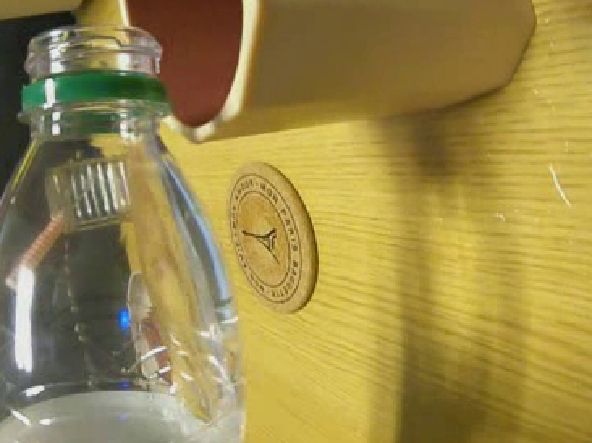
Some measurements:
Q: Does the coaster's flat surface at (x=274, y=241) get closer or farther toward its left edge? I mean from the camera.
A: farther
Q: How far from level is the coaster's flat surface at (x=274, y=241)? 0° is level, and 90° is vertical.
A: 3°
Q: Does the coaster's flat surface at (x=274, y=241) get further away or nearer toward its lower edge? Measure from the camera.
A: further away
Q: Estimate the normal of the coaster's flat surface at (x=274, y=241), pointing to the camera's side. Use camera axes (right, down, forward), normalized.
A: x=-0.84, y=0.19, z=-0.51
